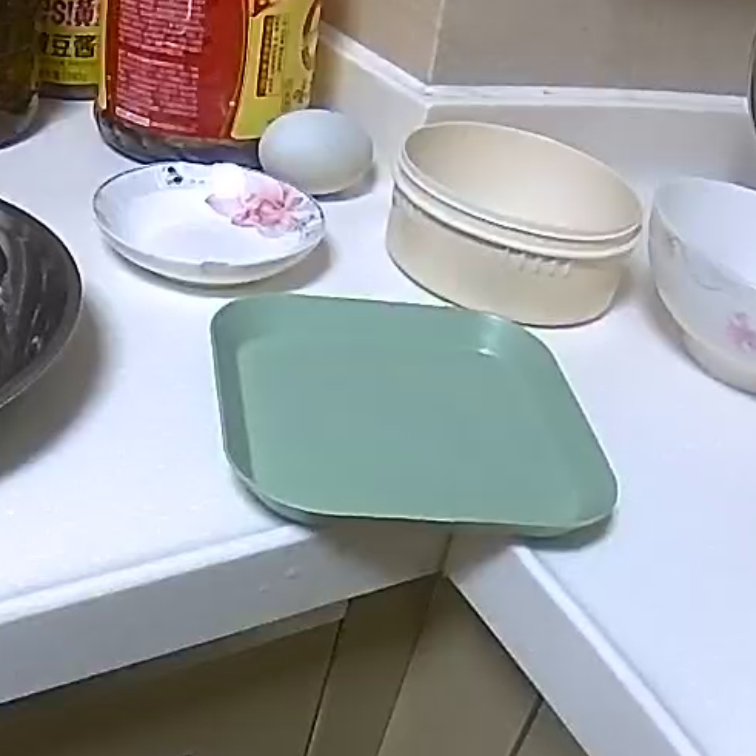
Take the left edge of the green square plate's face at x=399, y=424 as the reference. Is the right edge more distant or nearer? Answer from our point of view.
more distant
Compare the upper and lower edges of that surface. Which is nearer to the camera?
the lower edge
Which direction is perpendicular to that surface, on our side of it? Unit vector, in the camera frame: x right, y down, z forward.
[0.18, -0.84, -0.51]
